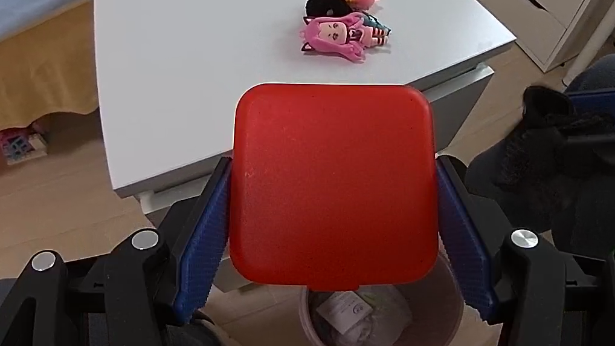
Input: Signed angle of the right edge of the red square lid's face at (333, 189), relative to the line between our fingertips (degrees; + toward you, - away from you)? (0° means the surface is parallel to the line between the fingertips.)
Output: -3
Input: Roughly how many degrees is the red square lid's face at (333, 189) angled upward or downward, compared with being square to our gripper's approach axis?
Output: upward by 37°
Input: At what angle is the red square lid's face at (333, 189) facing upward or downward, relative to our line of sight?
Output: upward by 4°
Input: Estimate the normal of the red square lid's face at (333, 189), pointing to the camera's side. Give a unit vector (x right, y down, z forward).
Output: x=0.00, y=-0.11, z=-0.99
